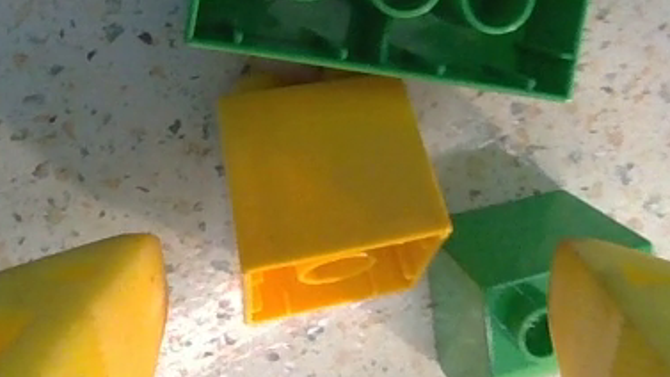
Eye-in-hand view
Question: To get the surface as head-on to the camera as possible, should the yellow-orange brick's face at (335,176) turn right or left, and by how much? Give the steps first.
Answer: Normal (right, down, forward): (0.11, -0.38, -0.92)
Result: turn it left by 7°

